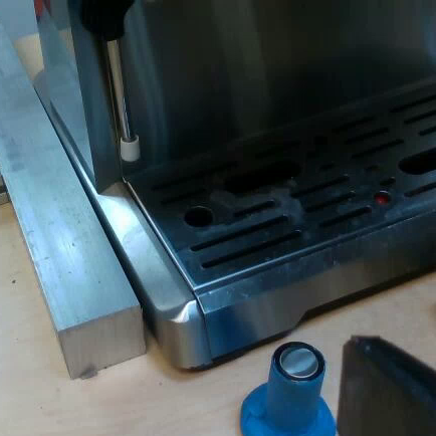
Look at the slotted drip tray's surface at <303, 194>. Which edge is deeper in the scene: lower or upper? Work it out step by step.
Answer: Normal (right, down, forward): x=0.01, y=-0.72, z=-0.69
Result: upper
